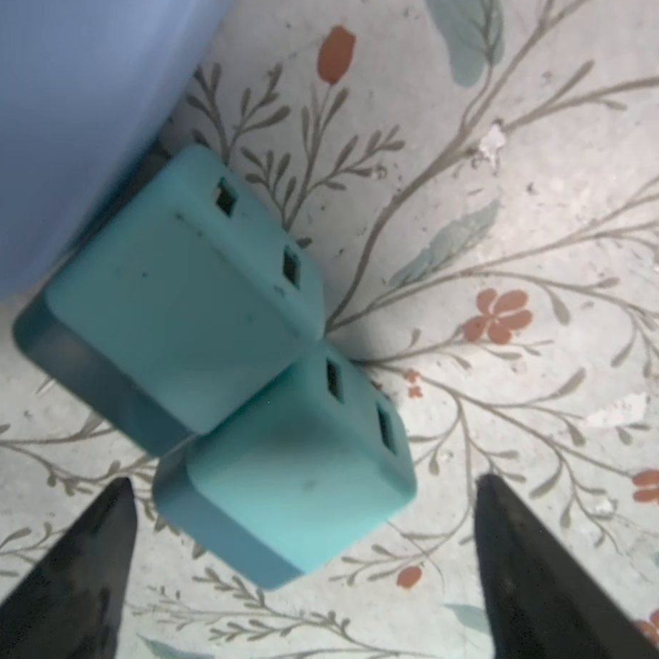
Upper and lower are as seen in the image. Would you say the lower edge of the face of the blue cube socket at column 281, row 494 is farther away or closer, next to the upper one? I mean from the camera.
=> farther away
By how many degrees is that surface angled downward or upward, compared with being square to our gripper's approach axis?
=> upward by 4°
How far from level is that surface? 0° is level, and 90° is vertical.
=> 3°
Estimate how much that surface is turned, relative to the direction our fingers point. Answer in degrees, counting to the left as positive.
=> 0
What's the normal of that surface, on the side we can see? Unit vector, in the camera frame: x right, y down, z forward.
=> [0.06, 0.55, -0.83]
